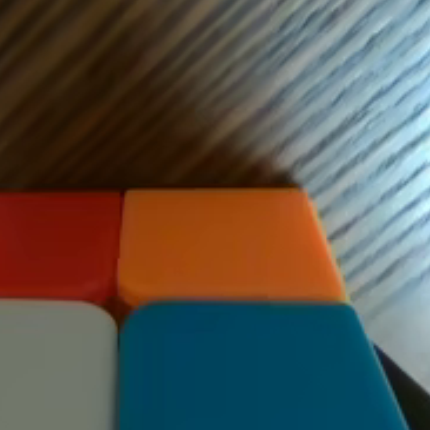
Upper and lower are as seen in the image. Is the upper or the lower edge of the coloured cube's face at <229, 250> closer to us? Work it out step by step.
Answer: Normal (right, down, forward): (0.05, -0.85, -0.52)
Result: The lower edge
